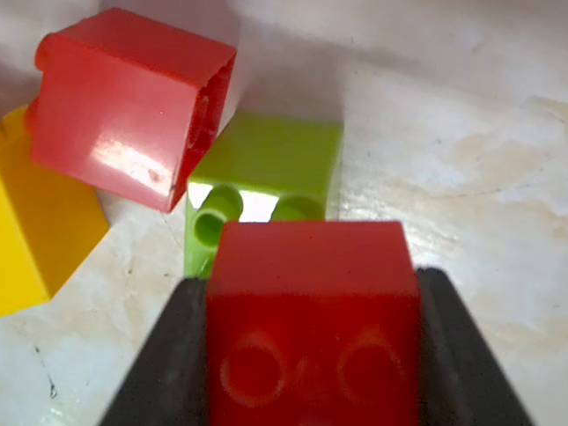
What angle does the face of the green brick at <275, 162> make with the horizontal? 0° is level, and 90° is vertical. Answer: 89 degrees
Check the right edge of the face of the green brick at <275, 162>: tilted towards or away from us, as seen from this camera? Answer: away
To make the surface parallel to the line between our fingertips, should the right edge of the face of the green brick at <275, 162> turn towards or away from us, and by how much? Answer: turn it 6 degrees towards us
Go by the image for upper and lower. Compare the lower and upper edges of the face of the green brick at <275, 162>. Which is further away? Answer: upper
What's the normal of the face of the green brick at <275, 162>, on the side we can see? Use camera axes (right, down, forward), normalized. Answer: [0.10, -0.86, -0.51]
